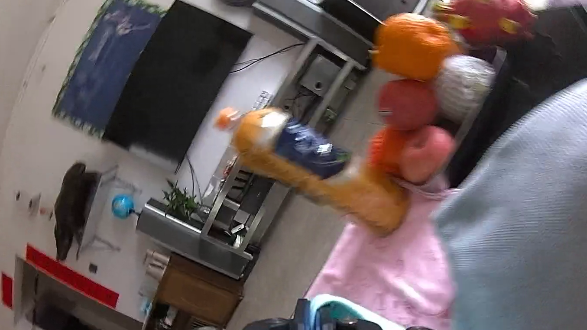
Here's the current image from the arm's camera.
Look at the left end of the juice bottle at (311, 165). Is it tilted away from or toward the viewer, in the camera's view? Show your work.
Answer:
Ends: left (216, 120); right (405, 214)
Axis, right to left (right, down, forward): (-0.89, -0.44, -0.15)
Result: Toward the viewer
